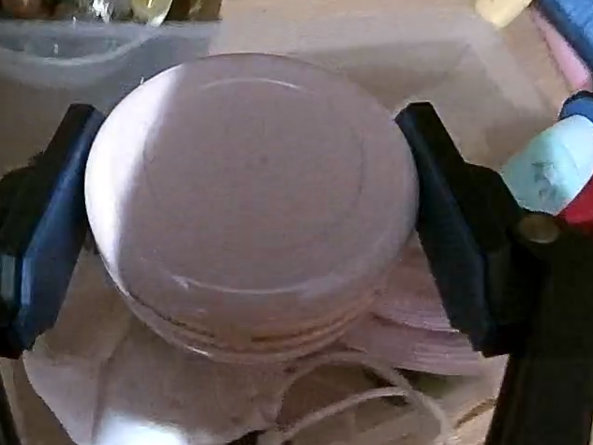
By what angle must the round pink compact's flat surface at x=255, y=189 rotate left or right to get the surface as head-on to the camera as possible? turn it left by 3°
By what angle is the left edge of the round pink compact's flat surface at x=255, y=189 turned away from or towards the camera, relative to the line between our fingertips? towards the camera by 2°
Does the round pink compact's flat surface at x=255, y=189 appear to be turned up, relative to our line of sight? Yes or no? yes
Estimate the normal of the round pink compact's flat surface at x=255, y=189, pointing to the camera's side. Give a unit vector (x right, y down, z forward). x=0.10, y=-0.41, z=-0.91
